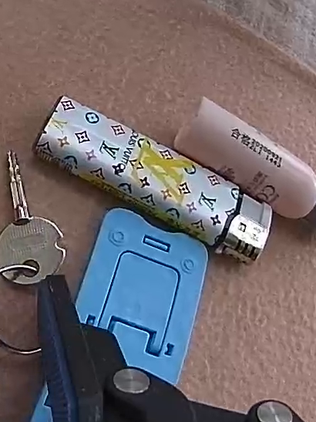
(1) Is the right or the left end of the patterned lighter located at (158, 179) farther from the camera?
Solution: right
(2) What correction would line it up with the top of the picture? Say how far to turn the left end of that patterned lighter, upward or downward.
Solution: turn it 29° down
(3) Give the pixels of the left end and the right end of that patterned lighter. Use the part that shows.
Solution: (47, 120) and (267, 242)
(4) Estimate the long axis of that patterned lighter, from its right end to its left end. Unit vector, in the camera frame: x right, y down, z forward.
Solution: (-0.86, -0.47, -0.19)
